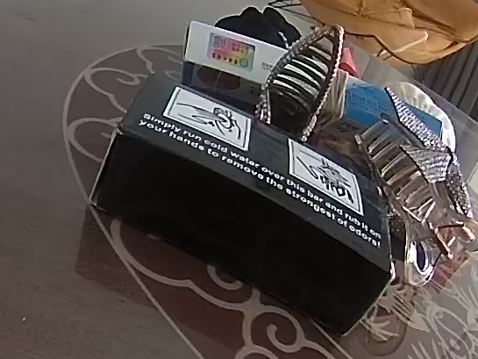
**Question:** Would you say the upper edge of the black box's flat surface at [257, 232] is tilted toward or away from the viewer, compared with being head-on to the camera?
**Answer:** Toward

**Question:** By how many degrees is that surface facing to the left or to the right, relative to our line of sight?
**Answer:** Left by 10 degrees

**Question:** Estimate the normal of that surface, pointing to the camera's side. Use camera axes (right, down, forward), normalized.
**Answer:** (-0.16, 0.49, -0.86)

